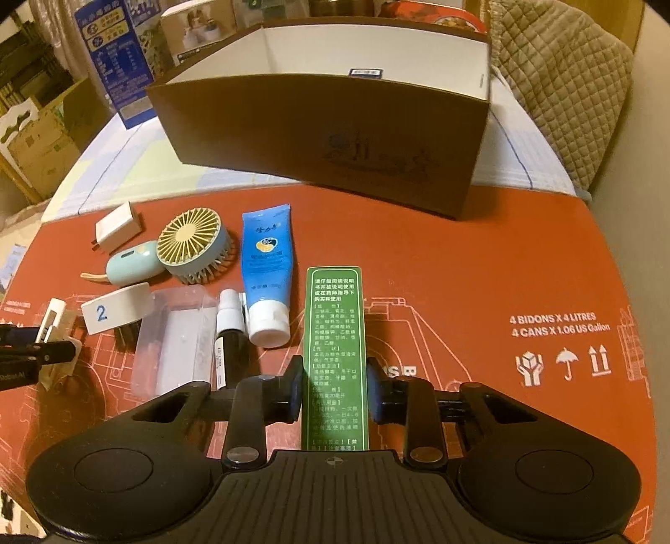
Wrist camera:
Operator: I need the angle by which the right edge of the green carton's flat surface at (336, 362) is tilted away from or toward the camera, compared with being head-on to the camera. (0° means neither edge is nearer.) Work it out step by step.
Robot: Normal (right, down, forward): [-0.04, -0.58, -0.81]
Result: 2° toward
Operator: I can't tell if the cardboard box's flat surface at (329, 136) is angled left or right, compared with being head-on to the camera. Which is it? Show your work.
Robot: Normal (right, down, forward): [-0.38, 0.81, -0.45]
Result: left
